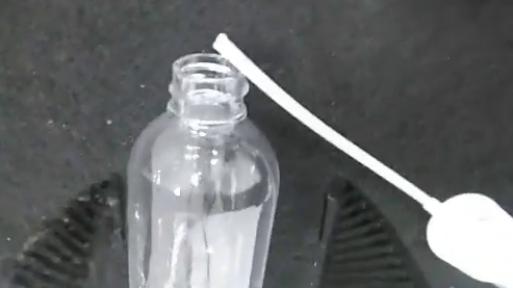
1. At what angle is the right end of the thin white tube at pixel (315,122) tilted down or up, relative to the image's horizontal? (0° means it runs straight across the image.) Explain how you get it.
Ends: right (433,210); left (211,44)
Result: down by 37 deg
